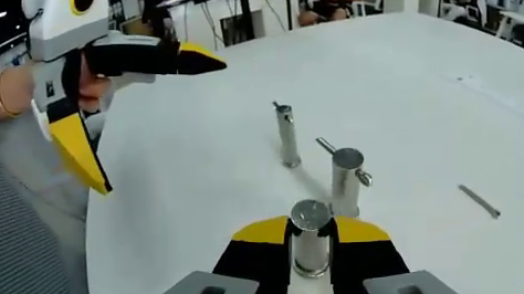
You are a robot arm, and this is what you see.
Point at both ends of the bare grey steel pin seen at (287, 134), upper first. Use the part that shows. (282, 100) and (292, 167)
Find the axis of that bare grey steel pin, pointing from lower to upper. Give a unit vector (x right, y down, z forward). [-0.17, -0.74, -0.65]
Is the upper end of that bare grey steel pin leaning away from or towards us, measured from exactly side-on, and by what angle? 40 degrees towards.
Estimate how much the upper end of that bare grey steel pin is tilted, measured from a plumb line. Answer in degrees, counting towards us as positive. 0
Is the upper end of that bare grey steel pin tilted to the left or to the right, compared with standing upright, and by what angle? 0 degrees.
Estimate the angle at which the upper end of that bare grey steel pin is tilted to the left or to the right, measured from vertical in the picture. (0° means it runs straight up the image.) 8 degrees left.
